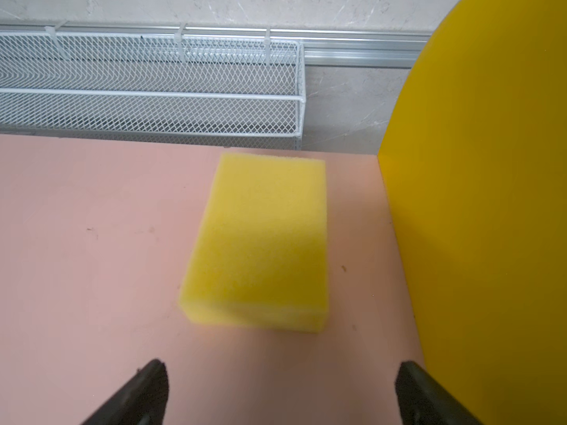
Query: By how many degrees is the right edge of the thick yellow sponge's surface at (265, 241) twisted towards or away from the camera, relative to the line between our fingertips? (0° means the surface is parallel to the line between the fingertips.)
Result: 0 deg
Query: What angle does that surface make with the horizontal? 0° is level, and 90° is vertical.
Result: 1 deg
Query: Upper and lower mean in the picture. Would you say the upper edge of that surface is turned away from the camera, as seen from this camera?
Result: yes
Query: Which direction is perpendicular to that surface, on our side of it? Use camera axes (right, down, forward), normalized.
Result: (0.01, -0.62, -0.78)
